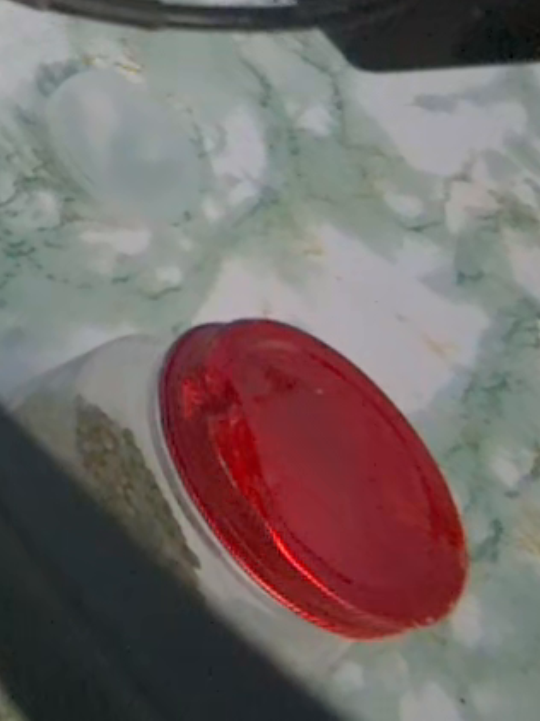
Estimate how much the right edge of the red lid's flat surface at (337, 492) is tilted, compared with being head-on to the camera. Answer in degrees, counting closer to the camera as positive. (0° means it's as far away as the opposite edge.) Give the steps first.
Normal (right, down, forward): x=0.60, y=-0.29, z=-0.75
Result: -39
